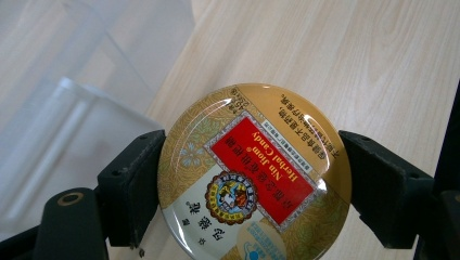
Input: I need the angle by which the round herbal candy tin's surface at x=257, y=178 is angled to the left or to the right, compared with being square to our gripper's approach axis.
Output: 0°.
